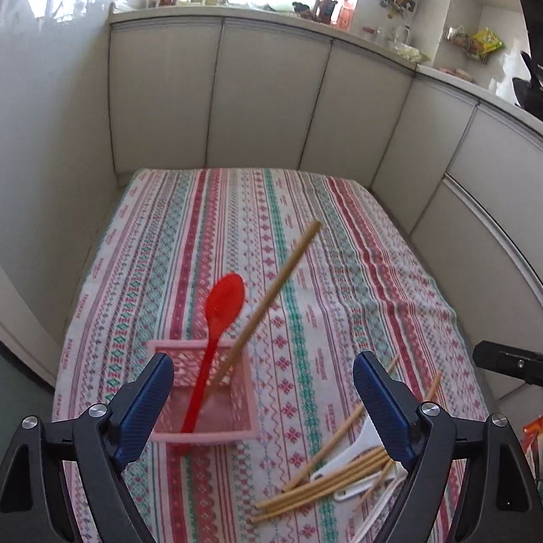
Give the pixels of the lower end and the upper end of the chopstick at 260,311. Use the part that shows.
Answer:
202,401 and 318,220
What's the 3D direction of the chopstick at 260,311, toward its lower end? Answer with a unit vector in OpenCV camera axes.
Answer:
[-0.53, 0.84, 0.13]
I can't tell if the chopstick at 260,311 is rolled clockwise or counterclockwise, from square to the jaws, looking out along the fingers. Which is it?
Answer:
Clockwise.
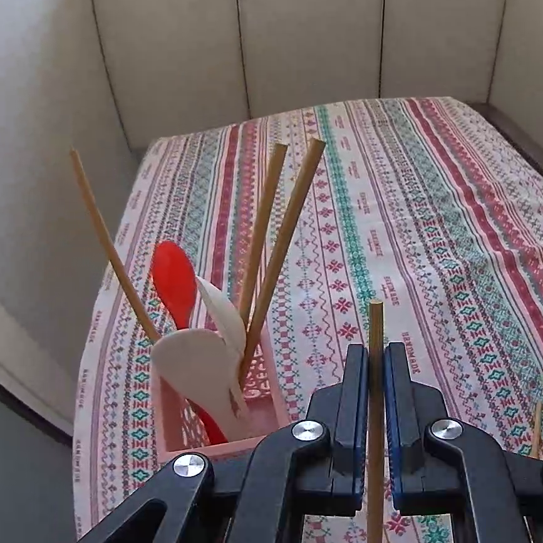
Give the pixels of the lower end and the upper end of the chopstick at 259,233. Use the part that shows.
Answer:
241,325 and 281,143
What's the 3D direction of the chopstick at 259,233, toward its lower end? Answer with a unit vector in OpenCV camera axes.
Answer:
[-0.21, 0.95, 0.25]
